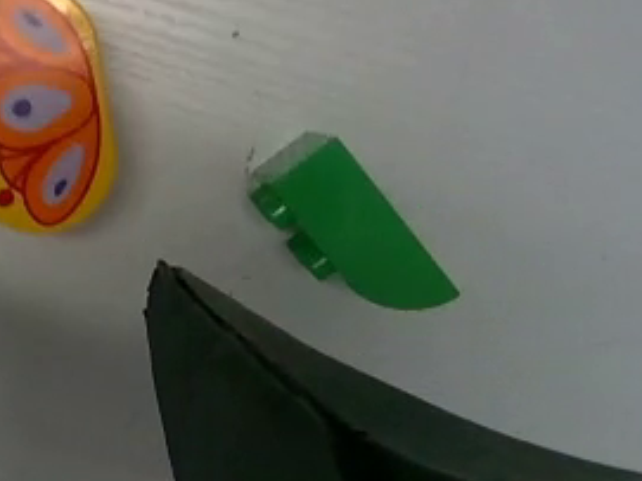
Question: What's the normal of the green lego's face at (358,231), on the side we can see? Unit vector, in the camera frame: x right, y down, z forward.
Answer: (0.19, 0.14, -0.97)

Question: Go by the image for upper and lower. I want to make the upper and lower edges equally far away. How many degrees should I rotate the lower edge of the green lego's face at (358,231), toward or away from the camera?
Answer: turn it toward the camera by 8°

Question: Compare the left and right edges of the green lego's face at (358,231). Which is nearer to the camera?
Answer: left

